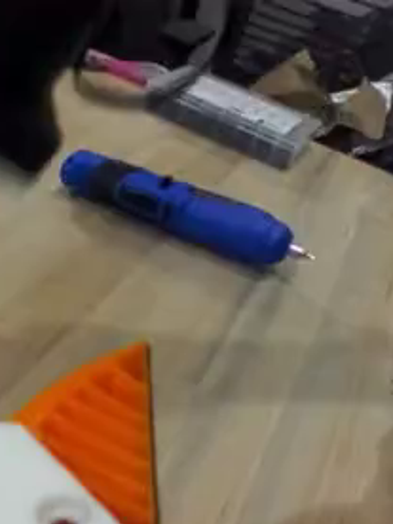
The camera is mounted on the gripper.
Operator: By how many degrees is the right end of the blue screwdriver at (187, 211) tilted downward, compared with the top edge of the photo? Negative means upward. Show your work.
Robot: Ends: right (311, 262); left (63, 161)
Result: 22
